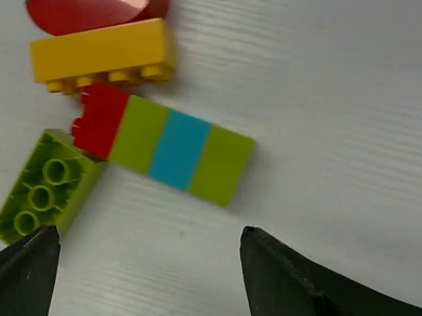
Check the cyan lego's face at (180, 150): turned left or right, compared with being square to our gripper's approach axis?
left
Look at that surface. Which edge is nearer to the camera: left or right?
the right edge
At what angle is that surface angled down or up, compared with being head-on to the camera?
down by 3 degrees
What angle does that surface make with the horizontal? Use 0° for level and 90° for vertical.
1 degree
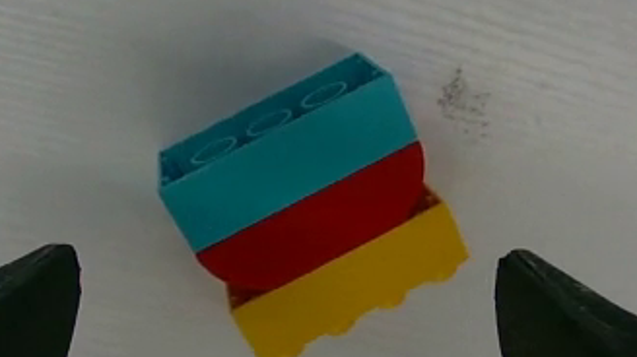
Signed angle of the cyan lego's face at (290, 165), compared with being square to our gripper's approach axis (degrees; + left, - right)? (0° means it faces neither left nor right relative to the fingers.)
-12
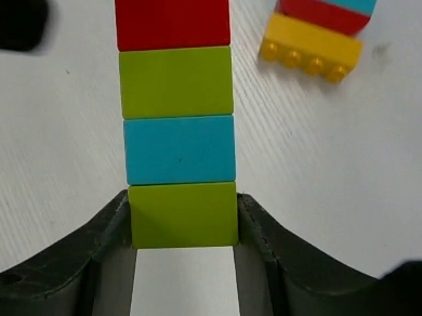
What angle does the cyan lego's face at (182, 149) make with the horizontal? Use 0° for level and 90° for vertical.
18 degrees
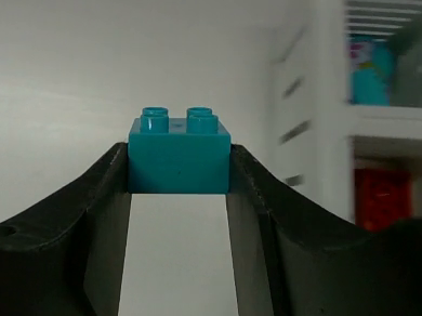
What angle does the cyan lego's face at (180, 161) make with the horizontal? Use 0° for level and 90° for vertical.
18 degrees
